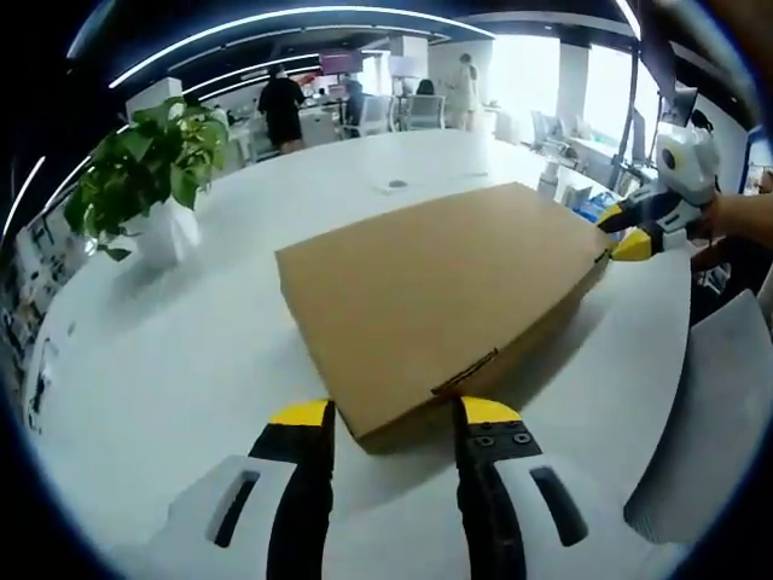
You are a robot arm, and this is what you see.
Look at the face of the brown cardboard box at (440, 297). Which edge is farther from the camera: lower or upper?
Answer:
The upper edge.
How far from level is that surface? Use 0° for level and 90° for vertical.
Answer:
0 degrees.
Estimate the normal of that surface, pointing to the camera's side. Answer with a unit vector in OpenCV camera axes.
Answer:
x=-0.05, y=-0.70, z=-0.71
